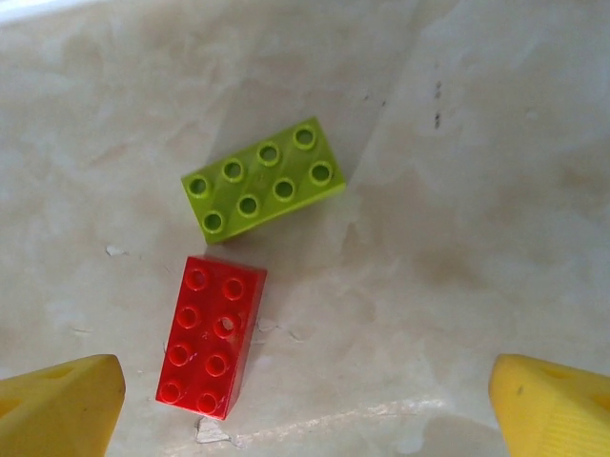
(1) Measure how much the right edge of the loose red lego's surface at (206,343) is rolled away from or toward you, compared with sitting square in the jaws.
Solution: Toward me by 3°.
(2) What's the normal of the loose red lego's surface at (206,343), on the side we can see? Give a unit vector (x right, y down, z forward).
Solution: x=-0.06, y=-0.04, z=-1.00
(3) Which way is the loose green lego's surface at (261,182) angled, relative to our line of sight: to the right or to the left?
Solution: To the left.
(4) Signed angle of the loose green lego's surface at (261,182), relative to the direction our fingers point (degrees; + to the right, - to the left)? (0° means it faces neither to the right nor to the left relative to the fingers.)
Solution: -8
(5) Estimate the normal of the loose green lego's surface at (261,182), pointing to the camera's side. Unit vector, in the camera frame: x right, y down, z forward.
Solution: x=-0.12, y=-0.06, z=-0.99
